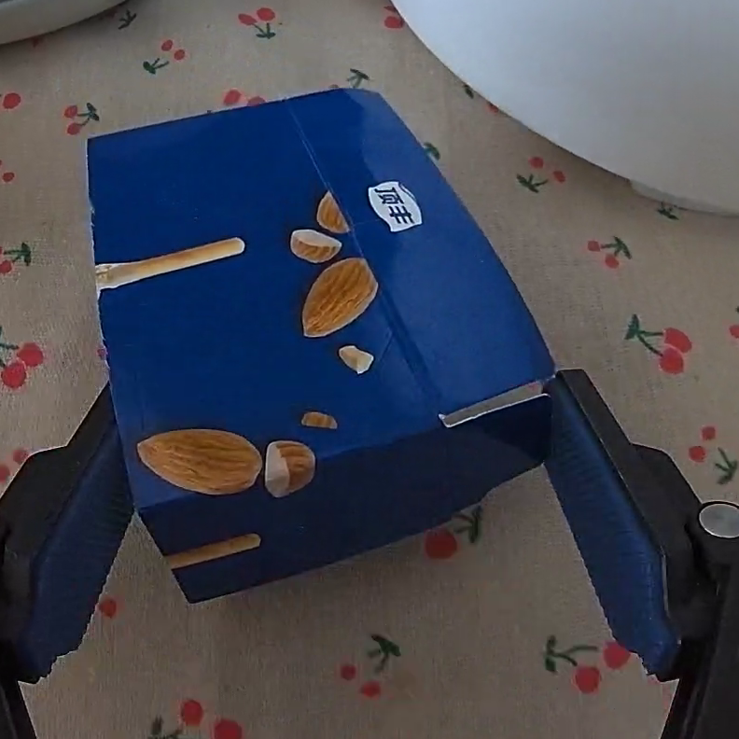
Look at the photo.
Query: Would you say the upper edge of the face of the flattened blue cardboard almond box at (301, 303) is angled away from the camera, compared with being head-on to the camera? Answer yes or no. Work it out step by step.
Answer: Normal (right, down, forward): (0.05, -0.48, -0.87)
Result: yes
